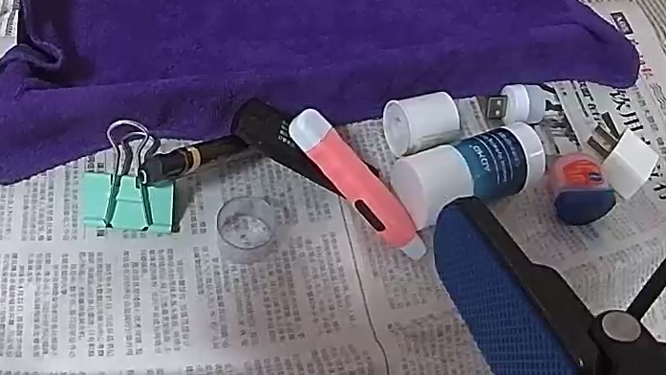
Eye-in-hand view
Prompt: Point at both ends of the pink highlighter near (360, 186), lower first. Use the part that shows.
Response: (423, 255) and (296, 116)

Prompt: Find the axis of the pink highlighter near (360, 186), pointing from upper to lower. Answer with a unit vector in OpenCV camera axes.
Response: x=0.66, y=0.72, z=0.20

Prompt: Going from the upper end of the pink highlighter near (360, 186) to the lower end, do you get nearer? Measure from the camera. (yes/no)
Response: No.

